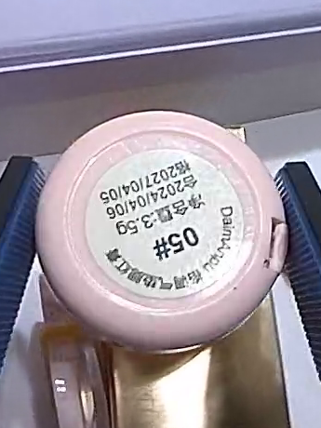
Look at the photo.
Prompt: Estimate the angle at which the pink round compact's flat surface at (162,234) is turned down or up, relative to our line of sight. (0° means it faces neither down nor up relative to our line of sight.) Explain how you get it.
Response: Normal (right, down, forward): (0.08, -0.29, -0.95)
Result: 15 degrees up

